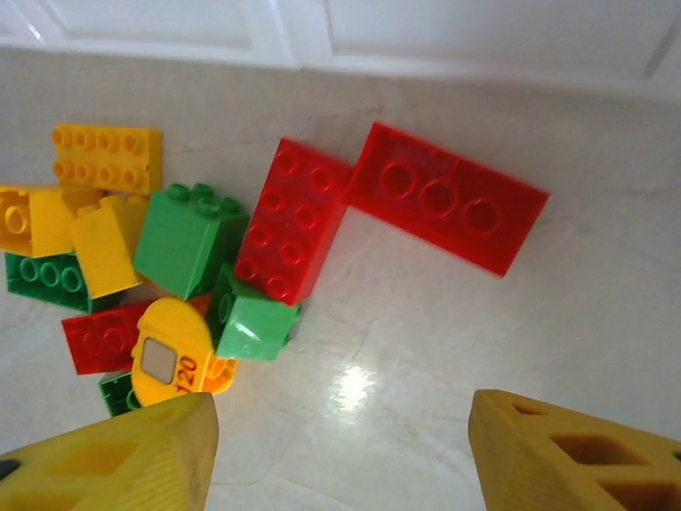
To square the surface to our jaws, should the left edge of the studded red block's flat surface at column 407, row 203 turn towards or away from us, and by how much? Turn it towards us by 19°.
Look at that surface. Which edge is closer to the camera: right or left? The right edge.
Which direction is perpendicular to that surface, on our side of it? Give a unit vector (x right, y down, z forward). [-0.32, 0.14, -0.94]
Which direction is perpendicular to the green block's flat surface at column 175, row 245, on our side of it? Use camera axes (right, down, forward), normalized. [-0.34, 0.16, -0.93]
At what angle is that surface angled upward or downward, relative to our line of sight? Downward by 10°.
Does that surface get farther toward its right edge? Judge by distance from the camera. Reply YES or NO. NO
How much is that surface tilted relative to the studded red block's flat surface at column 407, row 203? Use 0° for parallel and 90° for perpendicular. 1°.
